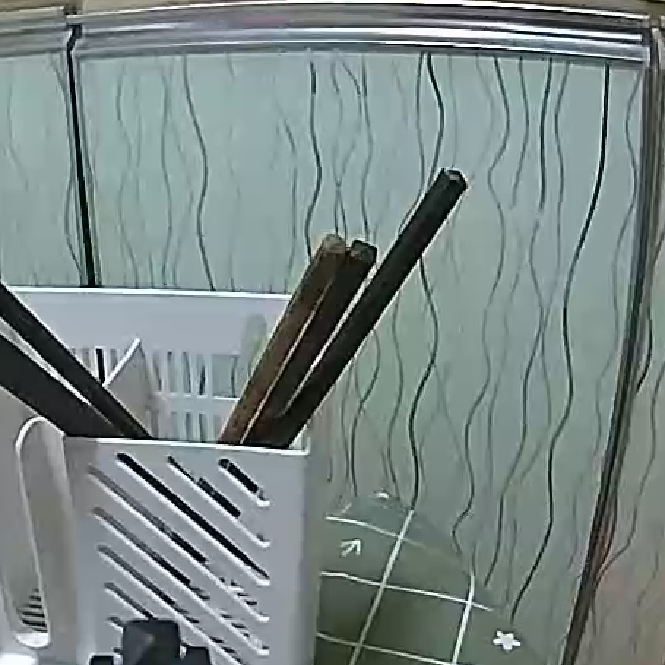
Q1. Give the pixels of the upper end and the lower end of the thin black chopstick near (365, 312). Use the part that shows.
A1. (458, 171) and (269, 453)

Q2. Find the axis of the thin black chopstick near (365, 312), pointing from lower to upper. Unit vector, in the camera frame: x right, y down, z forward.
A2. [0.50, -0.75, -0.43]

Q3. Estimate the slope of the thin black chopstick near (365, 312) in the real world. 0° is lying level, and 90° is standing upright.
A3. 61°

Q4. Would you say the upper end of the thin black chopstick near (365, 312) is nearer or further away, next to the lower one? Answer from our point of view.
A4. nearer

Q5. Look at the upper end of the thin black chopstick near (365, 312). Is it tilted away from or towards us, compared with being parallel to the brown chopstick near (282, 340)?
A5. away

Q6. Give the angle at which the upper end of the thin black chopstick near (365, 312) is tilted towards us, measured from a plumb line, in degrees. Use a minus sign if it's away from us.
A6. 6

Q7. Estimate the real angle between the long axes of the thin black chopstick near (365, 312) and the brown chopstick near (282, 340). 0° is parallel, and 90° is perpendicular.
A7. 21°

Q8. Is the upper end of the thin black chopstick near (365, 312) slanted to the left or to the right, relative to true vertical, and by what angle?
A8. 29° right

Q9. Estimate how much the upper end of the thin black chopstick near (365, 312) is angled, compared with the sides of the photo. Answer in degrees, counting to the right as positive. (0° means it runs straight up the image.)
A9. 34

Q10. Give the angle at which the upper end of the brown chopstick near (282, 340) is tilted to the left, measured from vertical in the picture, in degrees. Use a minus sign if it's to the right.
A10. -28

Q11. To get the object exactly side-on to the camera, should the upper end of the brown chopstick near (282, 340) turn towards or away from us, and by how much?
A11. turn it 50° away from us

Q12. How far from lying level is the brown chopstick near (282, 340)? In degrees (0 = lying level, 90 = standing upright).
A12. 56°

